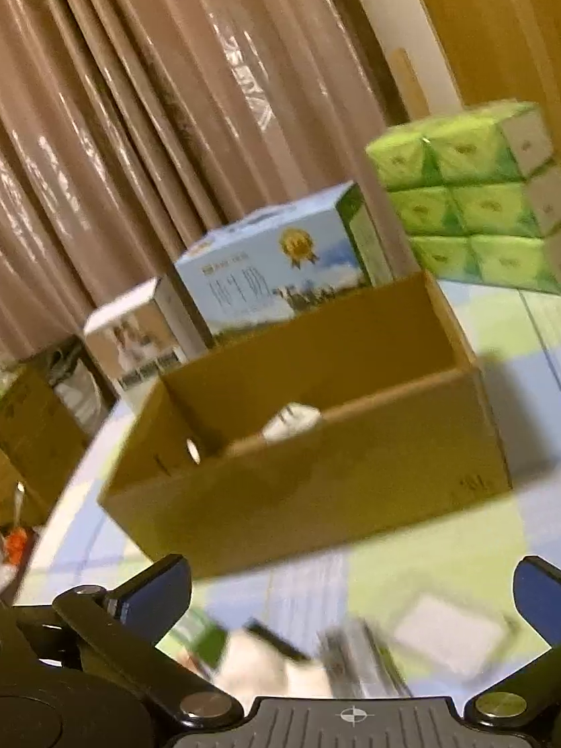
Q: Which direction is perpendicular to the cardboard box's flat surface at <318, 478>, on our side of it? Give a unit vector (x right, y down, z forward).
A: [-0.07, 0.51, -0.86]
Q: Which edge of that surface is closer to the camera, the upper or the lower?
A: the upper edge
